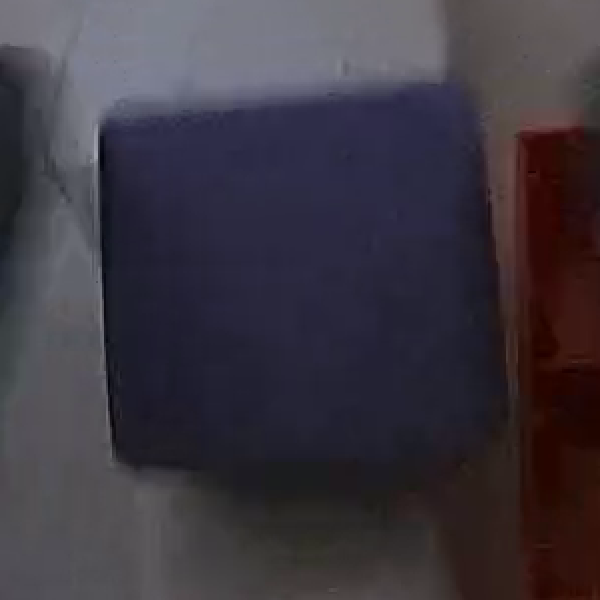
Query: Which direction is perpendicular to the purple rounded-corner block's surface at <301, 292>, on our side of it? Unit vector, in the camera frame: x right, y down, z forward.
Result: [-0.22, -0.35, -0.91]
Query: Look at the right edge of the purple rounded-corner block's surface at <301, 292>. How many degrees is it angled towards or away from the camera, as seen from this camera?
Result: towards by 13 degrees
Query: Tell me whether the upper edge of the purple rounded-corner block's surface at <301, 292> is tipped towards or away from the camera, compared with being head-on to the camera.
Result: away
